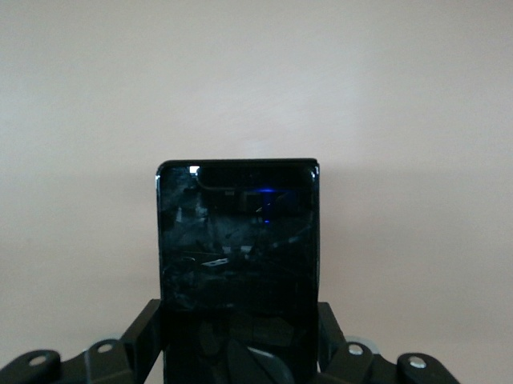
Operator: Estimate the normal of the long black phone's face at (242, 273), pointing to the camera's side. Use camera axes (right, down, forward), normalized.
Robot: (-0.06, 0.06, -1.00)
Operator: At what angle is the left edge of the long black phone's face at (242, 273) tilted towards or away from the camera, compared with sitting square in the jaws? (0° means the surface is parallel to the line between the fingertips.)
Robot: Away from the camera by 3 degrees
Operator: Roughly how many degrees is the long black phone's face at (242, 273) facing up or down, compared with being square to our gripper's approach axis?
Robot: Up by 1 degree
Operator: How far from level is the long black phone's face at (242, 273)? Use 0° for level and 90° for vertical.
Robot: 6 degrees
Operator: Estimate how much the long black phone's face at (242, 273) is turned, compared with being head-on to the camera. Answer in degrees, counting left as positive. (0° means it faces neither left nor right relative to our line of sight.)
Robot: 6
